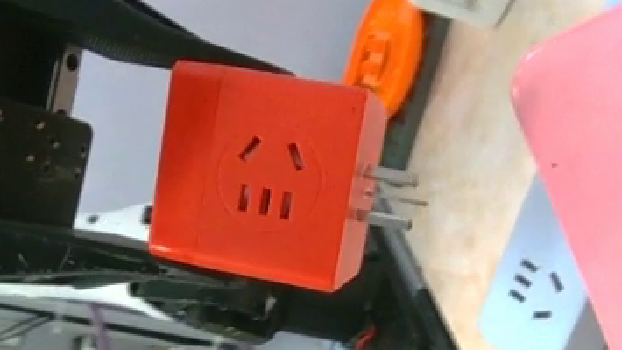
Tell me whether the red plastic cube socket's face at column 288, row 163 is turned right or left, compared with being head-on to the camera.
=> left
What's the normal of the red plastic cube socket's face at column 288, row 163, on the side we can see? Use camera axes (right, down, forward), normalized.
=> (-0.27, -0.05, -0.96)
